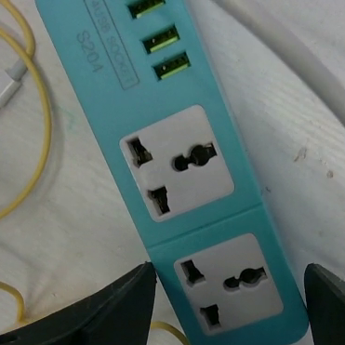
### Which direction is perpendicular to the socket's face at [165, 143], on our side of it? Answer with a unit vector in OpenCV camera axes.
(-0.25, 0.05, -0.97)

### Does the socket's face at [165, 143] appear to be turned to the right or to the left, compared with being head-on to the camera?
Left.

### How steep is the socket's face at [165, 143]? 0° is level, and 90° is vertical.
0°.

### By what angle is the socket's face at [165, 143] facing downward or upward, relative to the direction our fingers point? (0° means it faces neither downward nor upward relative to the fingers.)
39° up.

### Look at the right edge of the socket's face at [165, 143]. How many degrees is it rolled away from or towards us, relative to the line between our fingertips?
5° towards.

